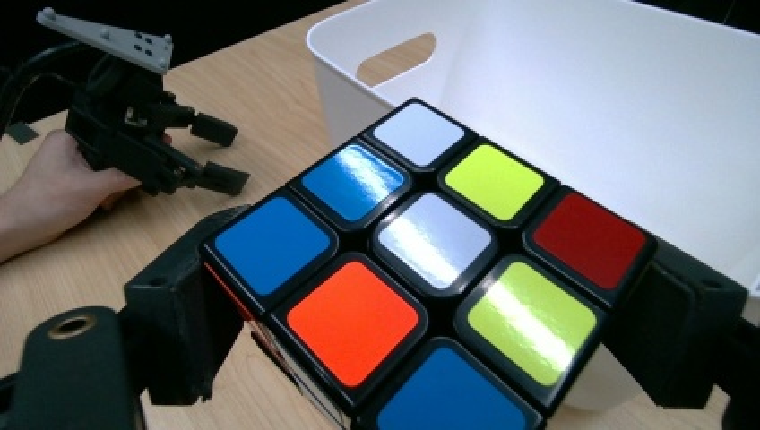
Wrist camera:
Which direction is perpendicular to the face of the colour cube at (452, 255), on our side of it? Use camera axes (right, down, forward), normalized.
x=0.01, y=-0.55, z=-0.84
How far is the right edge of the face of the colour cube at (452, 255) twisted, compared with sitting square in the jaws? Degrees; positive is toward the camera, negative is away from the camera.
0
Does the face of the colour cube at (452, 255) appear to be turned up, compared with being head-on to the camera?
Yes
